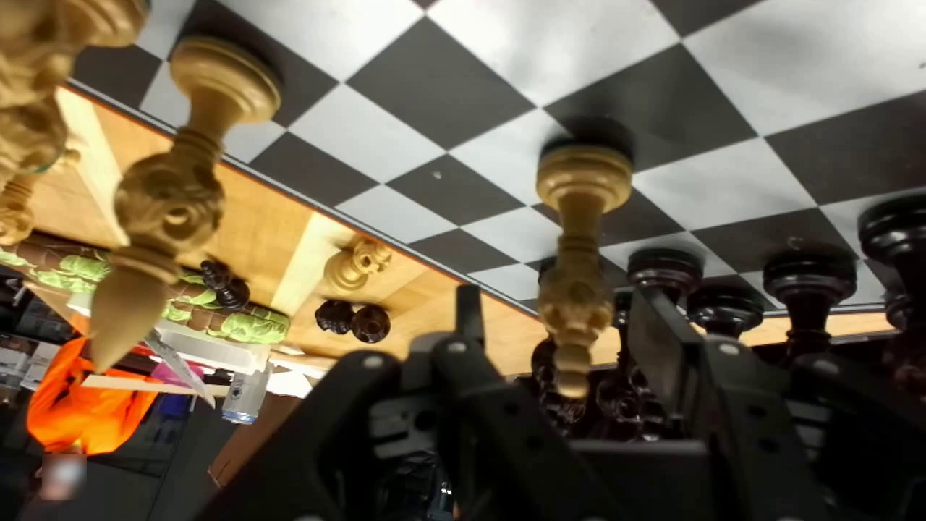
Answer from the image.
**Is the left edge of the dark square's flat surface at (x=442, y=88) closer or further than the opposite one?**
Further.

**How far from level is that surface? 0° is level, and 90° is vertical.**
1°.

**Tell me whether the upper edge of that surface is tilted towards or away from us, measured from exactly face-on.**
Towards.

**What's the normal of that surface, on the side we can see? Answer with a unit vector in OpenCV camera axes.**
[-0.20, 0.91, -0.36]

